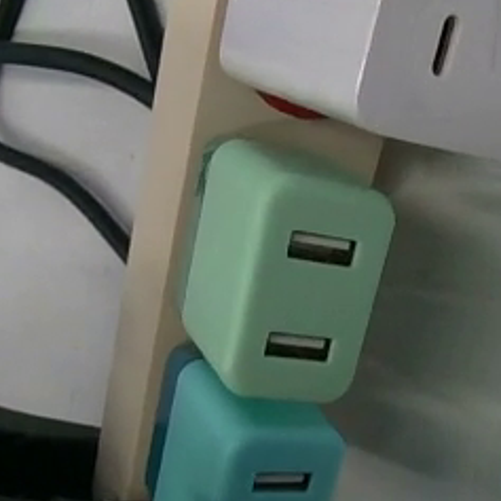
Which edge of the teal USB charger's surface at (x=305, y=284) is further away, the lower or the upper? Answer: Lower
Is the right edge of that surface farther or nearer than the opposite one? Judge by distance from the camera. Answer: Farther
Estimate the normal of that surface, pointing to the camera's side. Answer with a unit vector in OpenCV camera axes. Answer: x=0.25, y=0.27, z=-0.93
